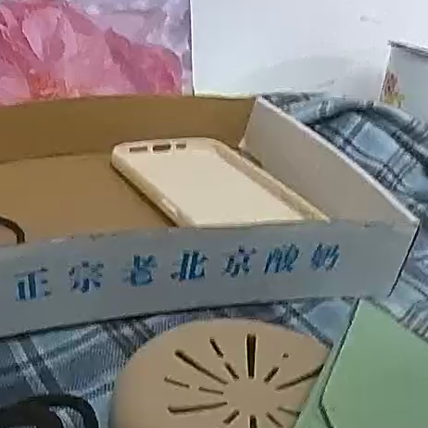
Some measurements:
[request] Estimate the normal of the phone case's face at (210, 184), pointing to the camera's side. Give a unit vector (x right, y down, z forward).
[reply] (0.15, -0.88, -0.46)
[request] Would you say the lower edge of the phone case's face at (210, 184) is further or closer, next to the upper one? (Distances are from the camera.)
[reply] closer
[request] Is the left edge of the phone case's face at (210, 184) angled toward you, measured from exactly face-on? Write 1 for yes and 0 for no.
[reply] 1
